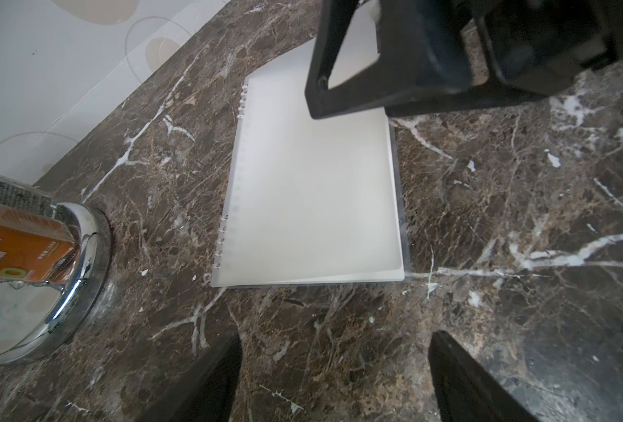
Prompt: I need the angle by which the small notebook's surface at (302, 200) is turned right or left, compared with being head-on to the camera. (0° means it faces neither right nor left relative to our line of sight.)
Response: left by 22 degrees

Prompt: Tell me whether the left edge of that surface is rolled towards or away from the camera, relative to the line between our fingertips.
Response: away from the camera

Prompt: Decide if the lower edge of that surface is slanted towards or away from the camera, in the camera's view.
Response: towards the camera

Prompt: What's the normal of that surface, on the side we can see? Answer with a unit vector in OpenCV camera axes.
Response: [-0.31, -0.36, -0.88]

